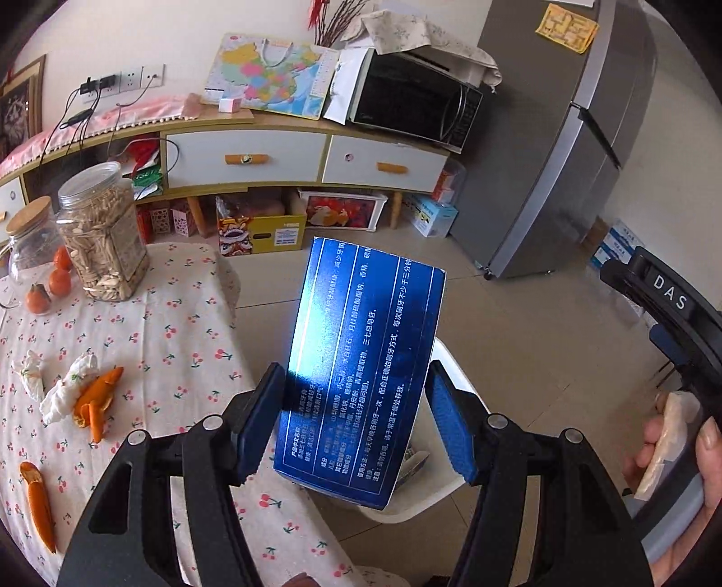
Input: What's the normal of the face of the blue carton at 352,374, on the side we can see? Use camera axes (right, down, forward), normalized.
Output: [-0.09, -0.13, -0.99]
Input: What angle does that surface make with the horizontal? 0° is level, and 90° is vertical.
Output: 43°
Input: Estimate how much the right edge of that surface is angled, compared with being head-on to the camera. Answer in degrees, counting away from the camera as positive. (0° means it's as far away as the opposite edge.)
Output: -7
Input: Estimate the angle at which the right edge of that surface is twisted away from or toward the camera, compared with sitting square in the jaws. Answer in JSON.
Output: {"direction": "toward", "degrees": 7}
